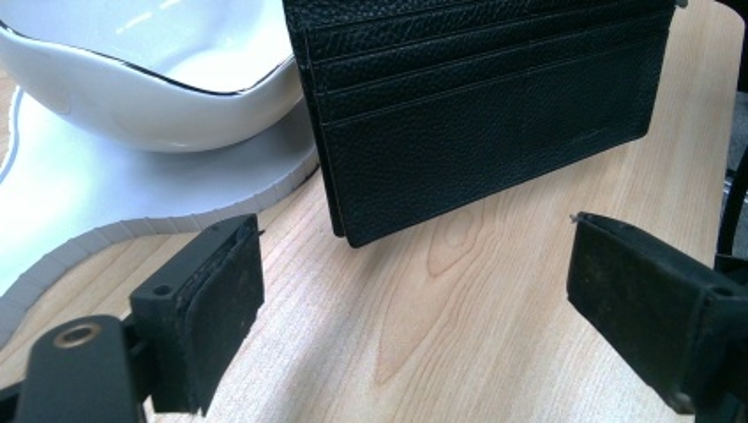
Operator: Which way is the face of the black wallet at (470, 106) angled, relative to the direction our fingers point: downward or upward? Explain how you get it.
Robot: Normal (right, down, forward): (0.40, 0.44, -0.81)
Fingers: (0.00, -0.30, 0.95)
Result: down
